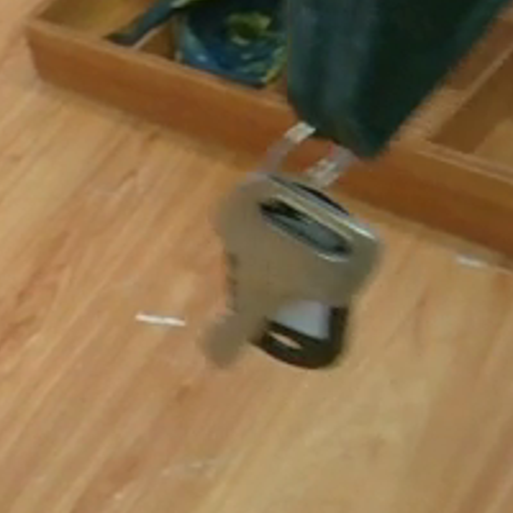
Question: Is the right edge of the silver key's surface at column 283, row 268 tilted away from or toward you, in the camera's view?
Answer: toward

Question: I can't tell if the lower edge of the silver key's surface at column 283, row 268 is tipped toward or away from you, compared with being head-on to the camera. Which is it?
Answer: away

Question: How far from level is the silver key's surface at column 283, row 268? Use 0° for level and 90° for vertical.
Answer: 90 degrees

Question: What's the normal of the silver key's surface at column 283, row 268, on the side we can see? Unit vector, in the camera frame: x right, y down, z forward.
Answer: [-0.43, 0.72, -0.54]

